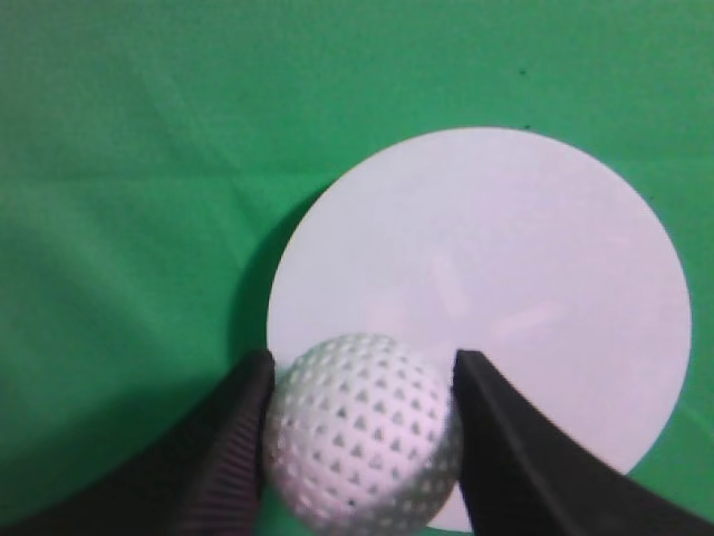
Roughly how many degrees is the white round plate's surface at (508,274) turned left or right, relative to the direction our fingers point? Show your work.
Normal (right, down, forward): x=-0.13, y=0.18, z=-0.97
Fingers: x=0.01, y=-0.39, z=0.92
Result: 7° left.
